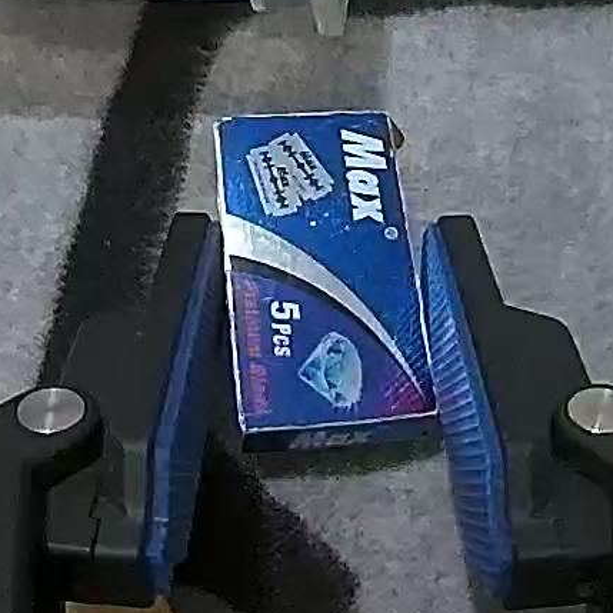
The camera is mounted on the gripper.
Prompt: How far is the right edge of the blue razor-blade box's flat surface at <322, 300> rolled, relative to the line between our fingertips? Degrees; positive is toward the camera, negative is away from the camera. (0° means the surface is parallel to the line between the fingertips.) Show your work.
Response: Normal (right, down, forward): x=0.09, y=-0.30, z=-0.95
Line between the fingertips: x=1.00, y=0.00, z=0.00
Result: -5

